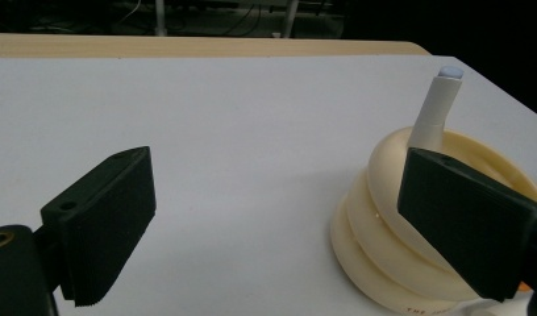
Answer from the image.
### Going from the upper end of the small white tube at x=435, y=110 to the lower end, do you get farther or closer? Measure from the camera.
farther

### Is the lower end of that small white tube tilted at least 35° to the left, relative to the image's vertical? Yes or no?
no

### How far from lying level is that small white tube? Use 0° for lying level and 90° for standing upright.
74°

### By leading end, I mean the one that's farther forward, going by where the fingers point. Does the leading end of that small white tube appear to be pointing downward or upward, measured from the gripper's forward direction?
down

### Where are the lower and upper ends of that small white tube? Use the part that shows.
x=419, y=150 and x=452, y=66

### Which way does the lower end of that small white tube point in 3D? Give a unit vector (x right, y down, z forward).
[0.03, 0.76, 0.65]

